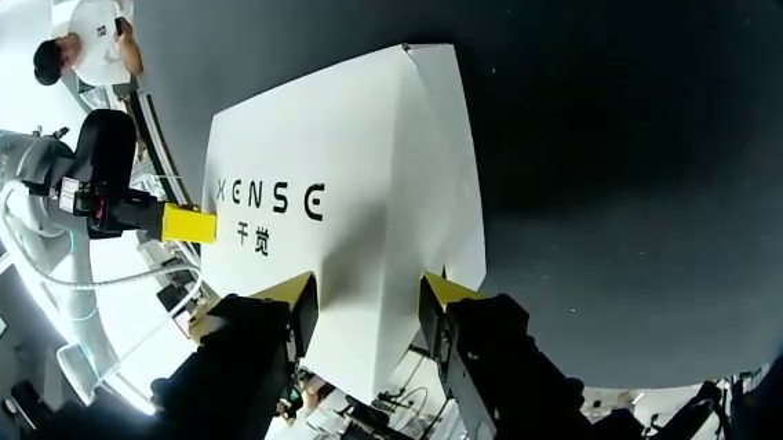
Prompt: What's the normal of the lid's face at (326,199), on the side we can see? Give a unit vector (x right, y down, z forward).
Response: [-0.60, 0.08, -0.80]

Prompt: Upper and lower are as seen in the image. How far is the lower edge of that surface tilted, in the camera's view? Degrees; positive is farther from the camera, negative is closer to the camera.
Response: 1

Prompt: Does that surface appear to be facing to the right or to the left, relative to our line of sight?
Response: Left.

